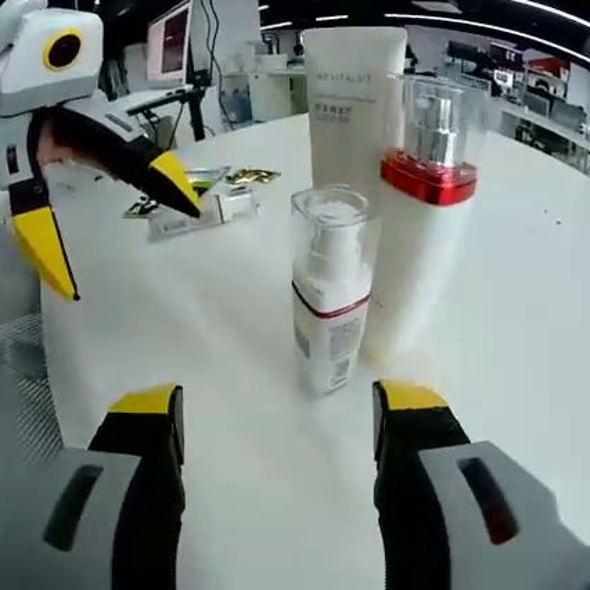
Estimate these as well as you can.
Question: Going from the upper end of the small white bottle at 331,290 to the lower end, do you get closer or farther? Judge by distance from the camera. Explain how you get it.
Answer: Ends: lower 325,394; upper 332,186
Axis, upper to lower (right, down, forward): (0.05, 0.78, 0.63)
Result: farther

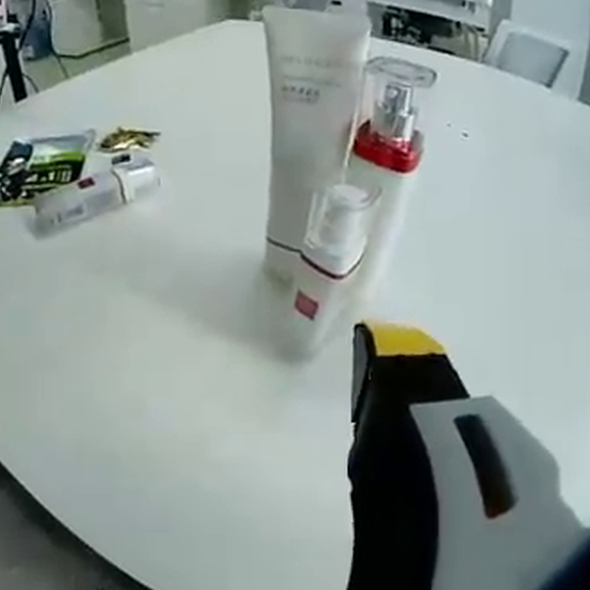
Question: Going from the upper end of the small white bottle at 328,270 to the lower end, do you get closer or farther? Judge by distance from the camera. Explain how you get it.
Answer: Ends: lower 303,355; upper 346,183
Axis, upper to lower (right, down, forward): (-0.13, 0.70, 0.70)
Result: farther

